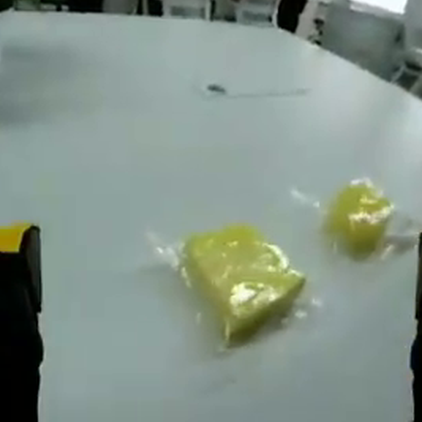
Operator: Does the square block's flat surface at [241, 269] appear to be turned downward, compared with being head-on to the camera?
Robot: no
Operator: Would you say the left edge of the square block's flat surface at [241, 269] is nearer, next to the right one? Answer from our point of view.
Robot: yes
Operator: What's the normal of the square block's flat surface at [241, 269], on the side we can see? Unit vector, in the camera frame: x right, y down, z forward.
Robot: (0.22, -0.67, -0.71)
